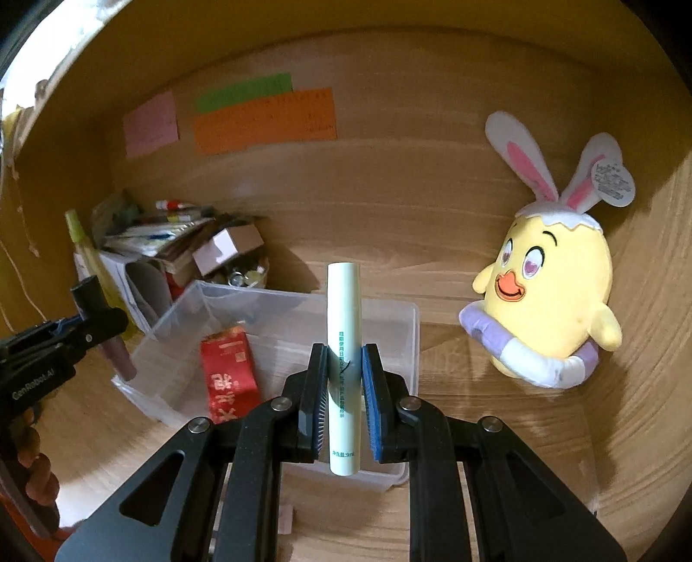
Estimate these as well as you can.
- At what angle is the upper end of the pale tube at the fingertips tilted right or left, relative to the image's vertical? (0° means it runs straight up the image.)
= 0 degrees
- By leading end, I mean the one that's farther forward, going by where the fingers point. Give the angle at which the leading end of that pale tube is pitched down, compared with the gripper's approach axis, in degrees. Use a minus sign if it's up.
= -70
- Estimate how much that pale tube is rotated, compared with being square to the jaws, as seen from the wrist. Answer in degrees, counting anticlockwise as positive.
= 0
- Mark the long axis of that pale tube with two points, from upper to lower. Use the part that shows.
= column 344, row 263 and column 343, row 475
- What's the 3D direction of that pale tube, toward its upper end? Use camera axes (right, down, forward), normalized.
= (0.00, -0.99, 0.12)
